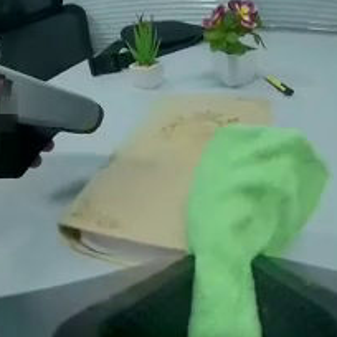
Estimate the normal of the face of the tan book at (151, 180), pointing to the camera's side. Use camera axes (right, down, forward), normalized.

[-0.20, -0.75, -0.63]

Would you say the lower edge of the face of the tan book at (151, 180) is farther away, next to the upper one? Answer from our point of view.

No.

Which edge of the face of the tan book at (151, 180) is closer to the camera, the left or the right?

Right.

